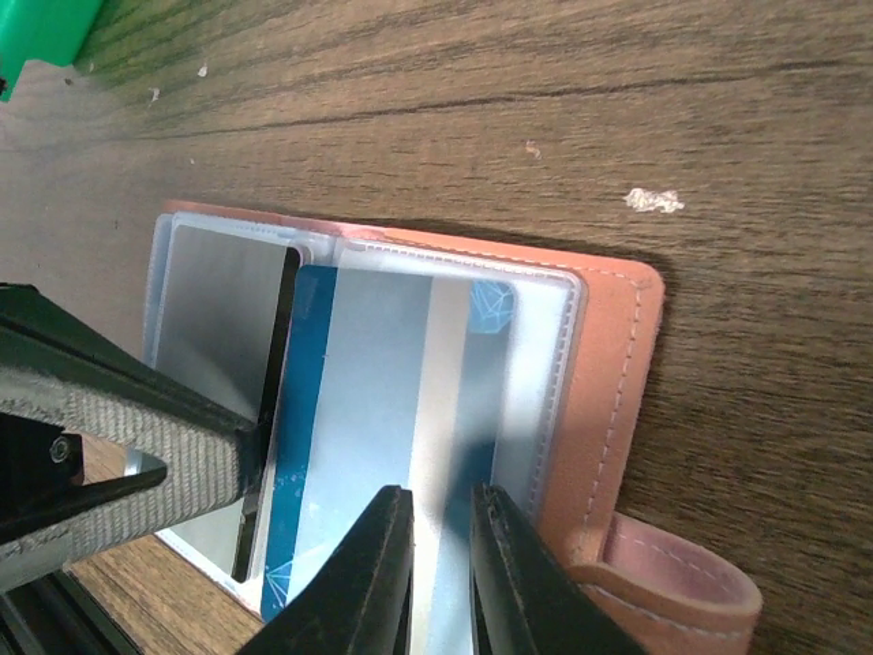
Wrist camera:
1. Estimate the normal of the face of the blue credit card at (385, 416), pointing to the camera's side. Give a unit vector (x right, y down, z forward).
x=-0.52, y=0.00, z=-0.85
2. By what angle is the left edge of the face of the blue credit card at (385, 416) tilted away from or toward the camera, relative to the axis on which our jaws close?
Away by 31 deg.
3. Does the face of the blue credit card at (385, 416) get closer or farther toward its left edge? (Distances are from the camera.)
Farther.
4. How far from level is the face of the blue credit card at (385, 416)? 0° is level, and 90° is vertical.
6 deg.
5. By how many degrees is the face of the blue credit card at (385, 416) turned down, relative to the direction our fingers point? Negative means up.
-25
